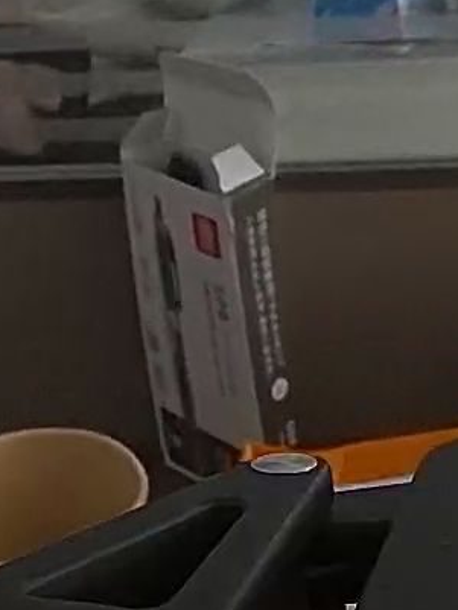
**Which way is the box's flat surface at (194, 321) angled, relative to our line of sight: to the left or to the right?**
to the left

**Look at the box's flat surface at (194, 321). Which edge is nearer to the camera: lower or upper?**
the upper edge

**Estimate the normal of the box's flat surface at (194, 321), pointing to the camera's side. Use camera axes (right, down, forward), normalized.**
(-0.77, 0.35, -0.54)

